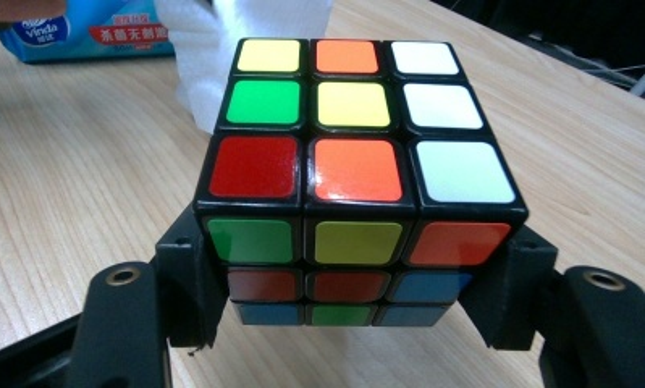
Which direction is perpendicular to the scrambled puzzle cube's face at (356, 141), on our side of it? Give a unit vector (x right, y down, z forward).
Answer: [0.05, -0.57, -0.82]
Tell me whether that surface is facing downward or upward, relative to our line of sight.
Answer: upward
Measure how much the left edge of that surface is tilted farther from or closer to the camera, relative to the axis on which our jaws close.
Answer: 0 degrees
